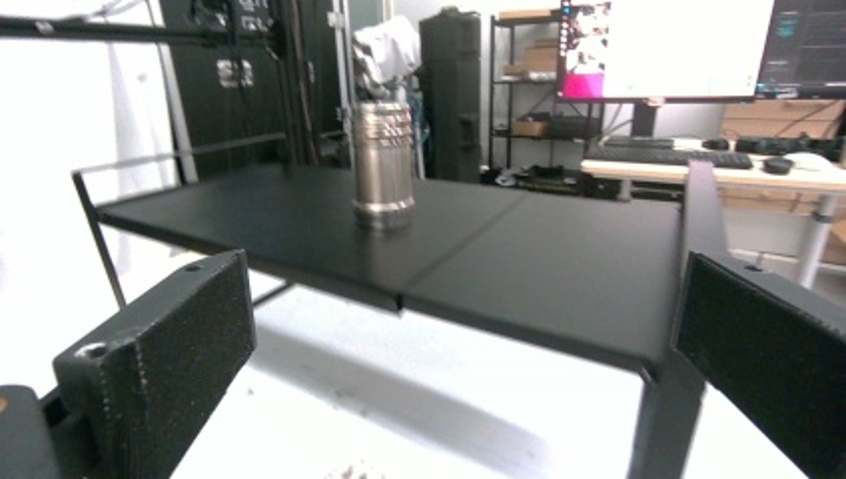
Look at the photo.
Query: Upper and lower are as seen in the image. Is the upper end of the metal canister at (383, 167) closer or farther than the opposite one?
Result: closer
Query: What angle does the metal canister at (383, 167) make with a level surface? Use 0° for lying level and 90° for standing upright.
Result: 86°
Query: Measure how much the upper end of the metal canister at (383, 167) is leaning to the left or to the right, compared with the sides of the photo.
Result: 0°
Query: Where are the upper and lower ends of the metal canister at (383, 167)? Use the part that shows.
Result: (383, 102) and (383, 230)
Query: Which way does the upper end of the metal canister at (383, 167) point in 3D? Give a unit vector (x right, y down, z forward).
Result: [0.03, -0.94, -0.35]
